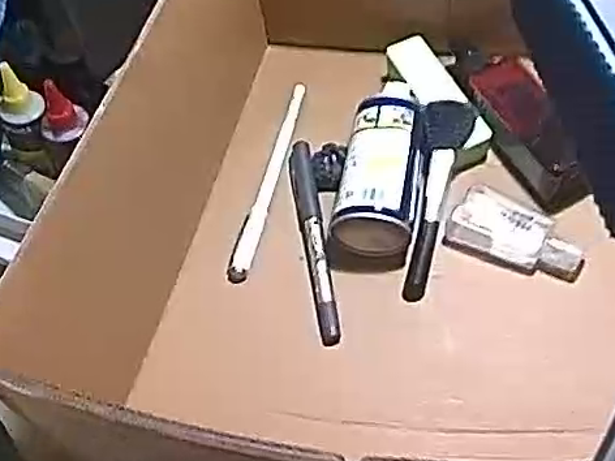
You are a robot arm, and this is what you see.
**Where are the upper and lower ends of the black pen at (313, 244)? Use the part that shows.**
(295, 141) and (332, 345)

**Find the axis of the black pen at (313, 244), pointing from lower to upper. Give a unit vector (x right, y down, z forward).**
(-0.15, -0.88, 0.45)

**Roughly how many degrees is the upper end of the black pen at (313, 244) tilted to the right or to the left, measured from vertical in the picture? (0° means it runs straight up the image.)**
11 degrees to the left

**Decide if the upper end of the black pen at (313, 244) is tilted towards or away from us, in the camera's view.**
away from us

